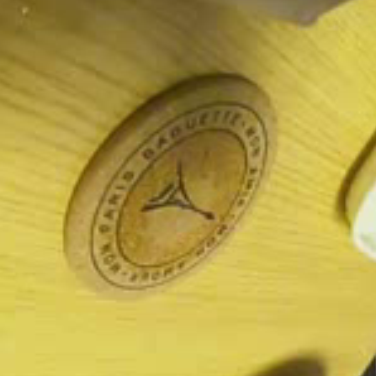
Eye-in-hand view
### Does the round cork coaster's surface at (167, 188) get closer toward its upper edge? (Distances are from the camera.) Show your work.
Normal (right, down, forward): (0.69, 0.46, -0.56)
Result: Yes

